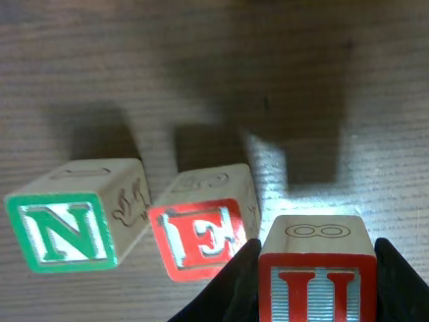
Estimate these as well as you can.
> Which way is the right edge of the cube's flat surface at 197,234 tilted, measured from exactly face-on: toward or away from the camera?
Toward the camera
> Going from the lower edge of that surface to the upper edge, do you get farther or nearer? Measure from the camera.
Nearer
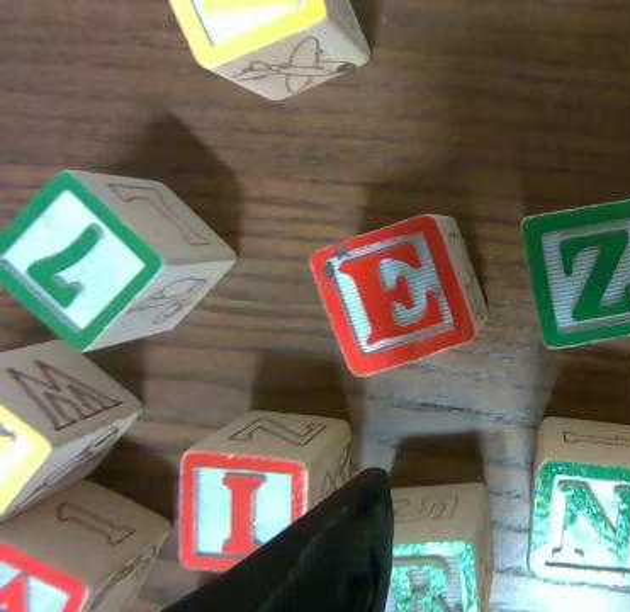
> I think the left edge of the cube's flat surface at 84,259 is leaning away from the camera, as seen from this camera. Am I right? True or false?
True
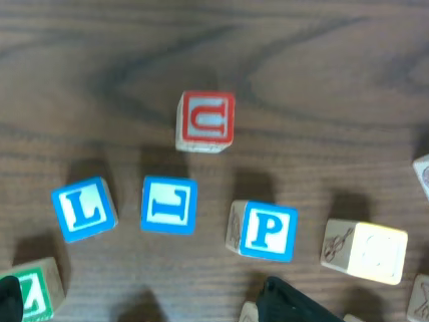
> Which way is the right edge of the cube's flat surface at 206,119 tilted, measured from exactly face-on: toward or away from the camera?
Away from the camera
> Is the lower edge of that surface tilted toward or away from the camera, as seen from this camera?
Toward the camera
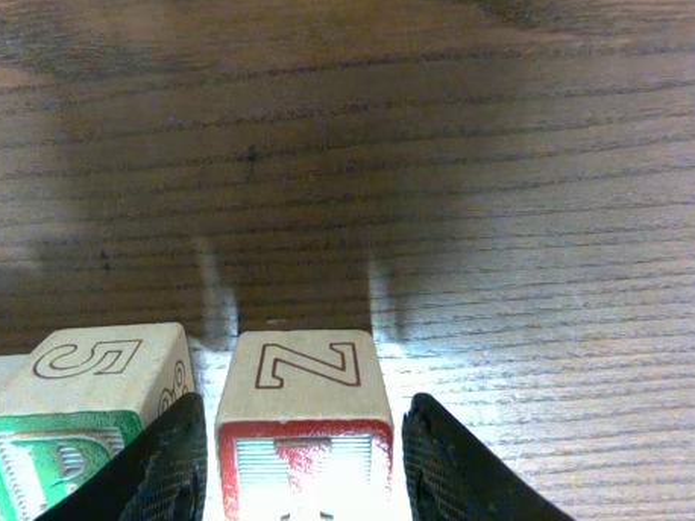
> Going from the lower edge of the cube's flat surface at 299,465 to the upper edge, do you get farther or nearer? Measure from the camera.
Nearer
